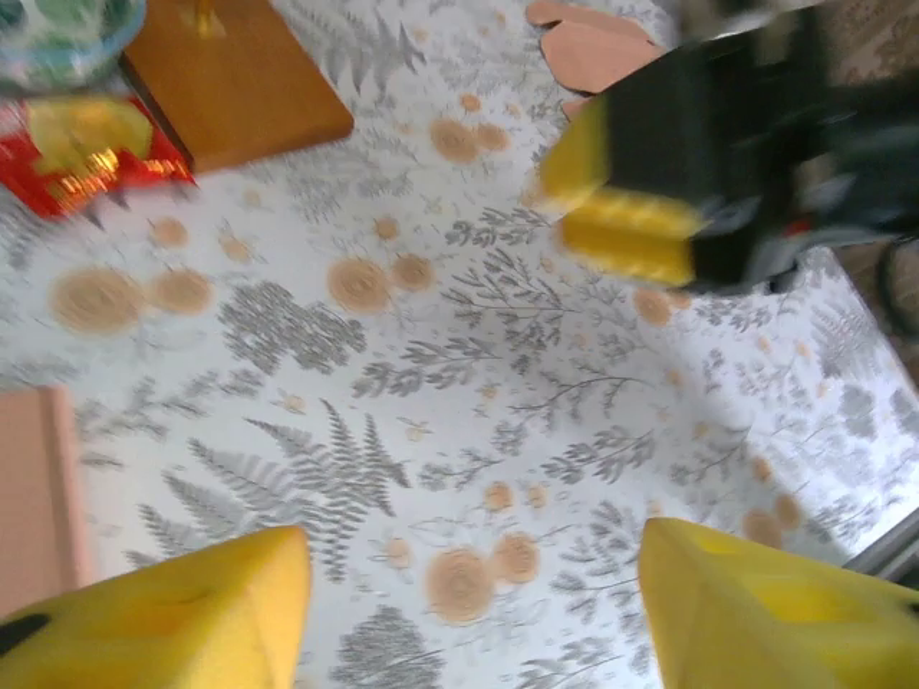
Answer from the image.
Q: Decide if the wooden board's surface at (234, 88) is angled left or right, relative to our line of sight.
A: Right.
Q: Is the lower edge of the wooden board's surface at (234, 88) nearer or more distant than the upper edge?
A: Nearer.
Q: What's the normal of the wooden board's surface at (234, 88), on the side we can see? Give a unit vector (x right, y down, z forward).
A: [0.42, -0.40, -0.81]
